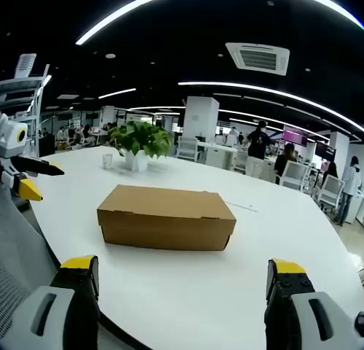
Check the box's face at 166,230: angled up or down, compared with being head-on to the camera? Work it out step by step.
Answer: Normal (right, down, forward): x=0.06, y=0.32, z=-0.95
Result: down
